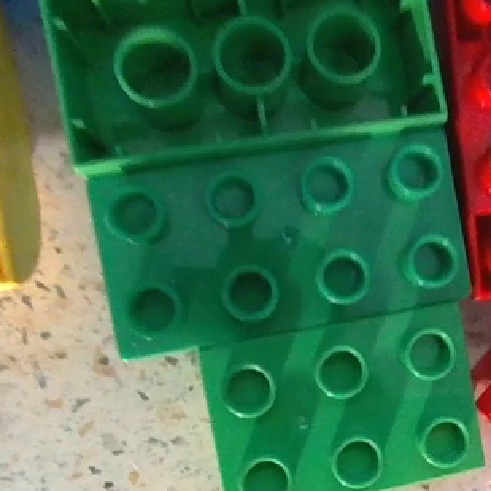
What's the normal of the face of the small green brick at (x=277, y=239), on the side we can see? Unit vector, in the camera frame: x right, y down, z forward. x=-0.03, y=-0.07, z=-1.00
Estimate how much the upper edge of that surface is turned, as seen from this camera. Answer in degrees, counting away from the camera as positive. 5
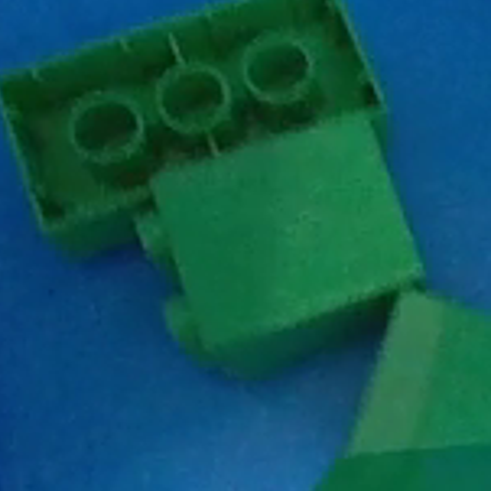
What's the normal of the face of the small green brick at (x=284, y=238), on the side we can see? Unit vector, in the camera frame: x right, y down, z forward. x=-0.15, y=-0.23, z=-0.96
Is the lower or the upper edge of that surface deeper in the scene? The upper edge.
